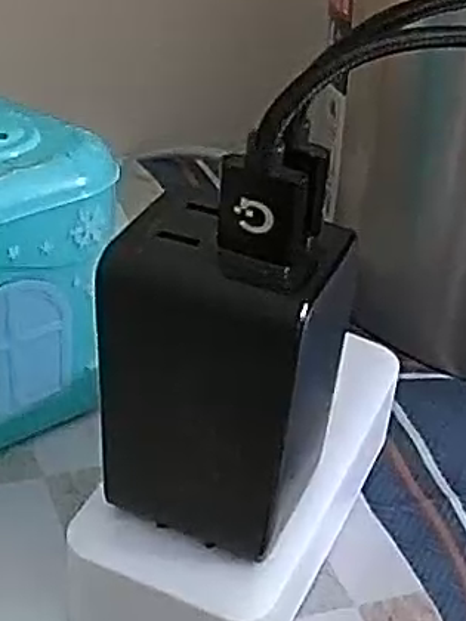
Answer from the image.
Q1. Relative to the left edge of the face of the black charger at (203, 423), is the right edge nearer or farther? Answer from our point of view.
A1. nearer

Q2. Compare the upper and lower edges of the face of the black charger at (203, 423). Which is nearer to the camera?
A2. the upper edge

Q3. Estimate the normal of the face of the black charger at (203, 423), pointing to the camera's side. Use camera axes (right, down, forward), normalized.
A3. x=-0.31, y=0.50, z=-0.81

